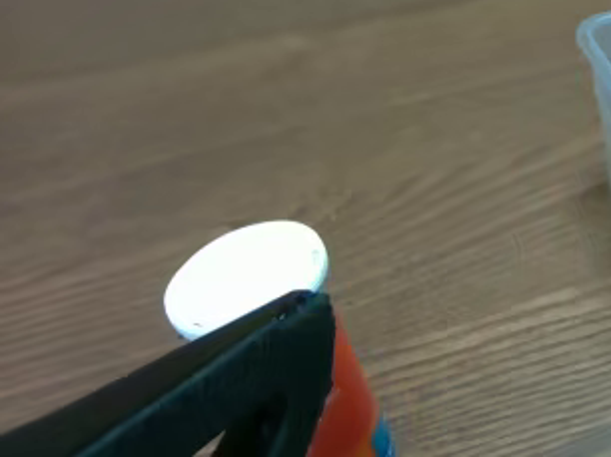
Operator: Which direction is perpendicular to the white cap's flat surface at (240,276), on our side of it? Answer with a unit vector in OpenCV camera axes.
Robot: (-0.27, -0.74, -0.62)
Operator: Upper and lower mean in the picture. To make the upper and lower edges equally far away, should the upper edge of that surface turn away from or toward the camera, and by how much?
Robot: Turn it toward the camera by 47 degrees
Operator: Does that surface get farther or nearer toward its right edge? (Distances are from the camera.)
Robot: Nearer
